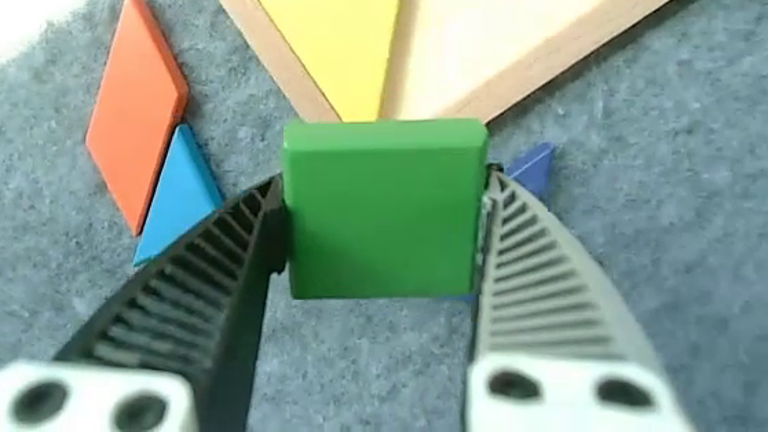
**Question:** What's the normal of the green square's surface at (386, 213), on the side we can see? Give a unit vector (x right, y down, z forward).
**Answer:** [0.01, 0.43, -0.90]

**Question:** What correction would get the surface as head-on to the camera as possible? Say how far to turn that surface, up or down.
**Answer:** turn it 25 deg up

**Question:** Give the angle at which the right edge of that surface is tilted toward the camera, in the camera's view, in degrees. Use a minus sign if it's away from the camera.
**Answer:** -1

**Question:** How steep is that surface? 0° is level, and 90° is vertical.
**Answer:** 11 deg

